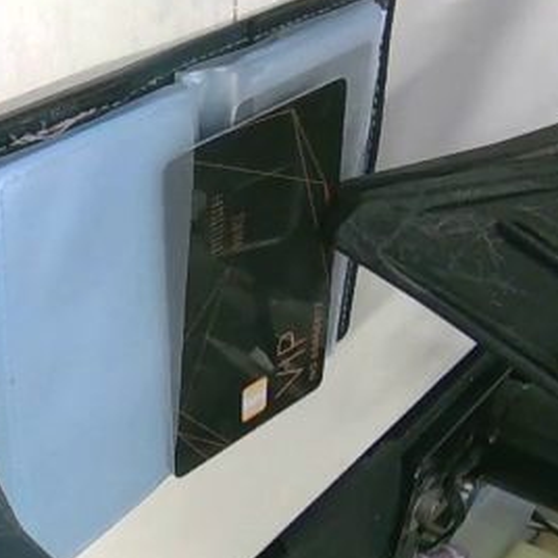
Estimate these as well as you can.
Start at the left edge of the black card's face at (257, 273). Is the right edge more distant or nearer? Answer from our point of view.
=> more distant
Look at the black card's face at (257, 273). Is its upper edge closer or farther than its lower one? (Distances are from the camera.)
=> closer
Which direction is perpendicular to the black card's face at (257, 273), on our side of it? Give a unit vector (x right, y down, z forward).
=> x=0.82, y=0.31, z=-0.48
